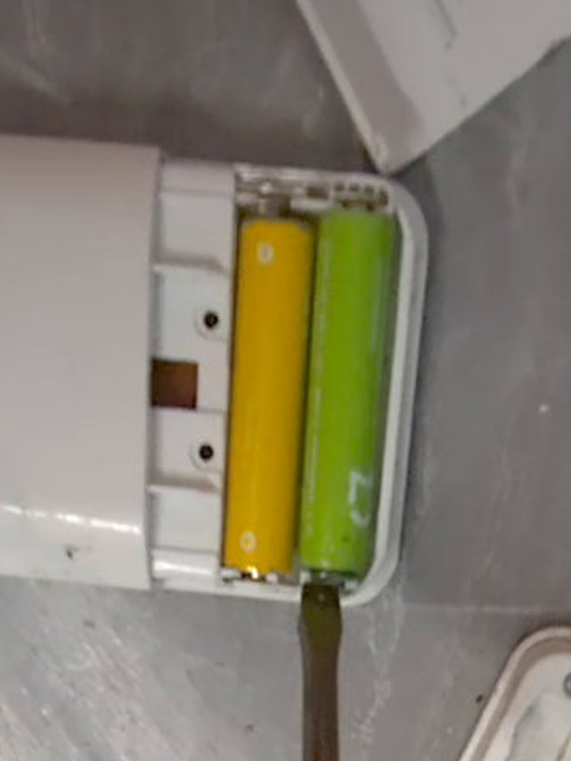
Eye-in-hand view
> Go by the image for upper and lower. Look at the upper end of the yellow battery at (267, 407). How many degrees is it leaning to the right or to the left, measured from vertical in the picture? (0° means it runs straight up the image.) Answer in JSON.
{"direction": "right", "degrees": 4}
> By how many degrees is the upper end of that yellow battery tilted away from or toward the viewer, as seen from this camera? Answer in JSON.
{"direction": "away", "degrees": 2}
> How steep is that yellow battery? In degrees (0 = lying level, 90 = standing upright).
1°
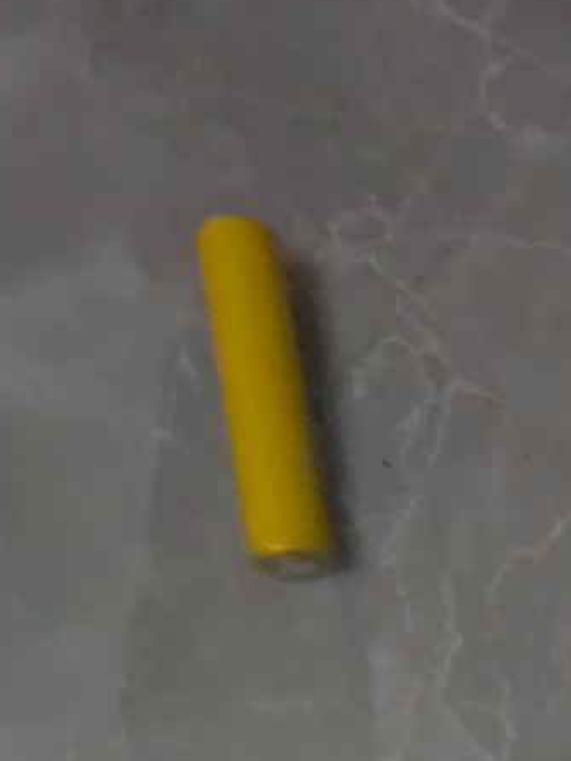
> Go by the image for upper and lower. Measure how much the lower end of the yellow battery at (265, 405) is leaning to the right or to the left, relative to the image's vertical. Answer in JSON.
{"direction": "right", "degrees": 9}
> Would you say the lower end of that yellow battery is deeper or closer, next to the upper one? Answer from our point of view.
closer
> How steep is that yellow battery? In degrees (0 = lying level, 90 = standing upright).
2°
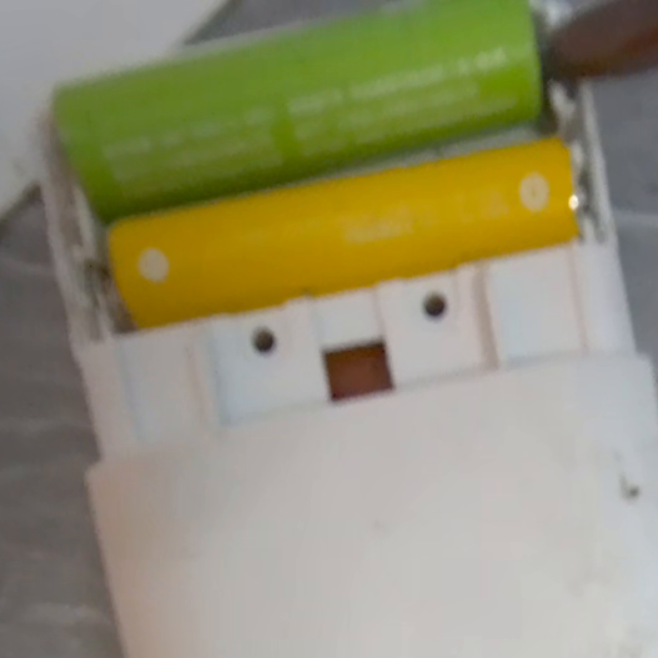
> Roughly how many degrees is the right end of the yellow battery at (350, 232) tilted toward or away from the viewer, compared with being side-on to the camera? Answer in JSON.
{"direction": "toward", "degrees": 4}
